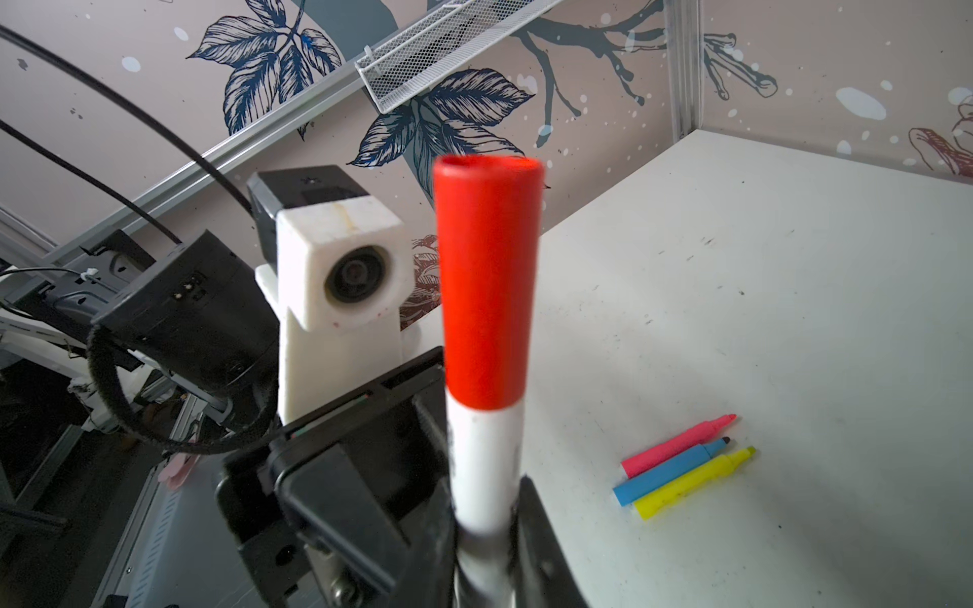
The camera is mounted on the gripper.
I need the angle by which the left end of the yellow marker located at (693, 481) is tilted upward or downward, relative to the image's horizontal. Downward by 28°
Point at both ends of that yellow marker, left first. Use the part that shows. (637, 511) and (754, 449)
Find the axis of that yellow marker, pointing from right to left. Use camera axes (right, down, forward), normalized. (-0.88, 0.47, 0.05)
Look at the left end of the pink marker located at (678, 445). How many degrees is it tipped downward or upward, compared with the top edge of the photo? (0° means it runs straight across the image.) Downward by 26°
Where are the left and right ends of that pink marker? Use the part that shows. (624, 471) and (736, 416)
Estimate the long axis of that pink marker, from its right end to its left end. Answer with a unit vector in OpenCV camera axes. (-0.89, 0.45, 0.06)
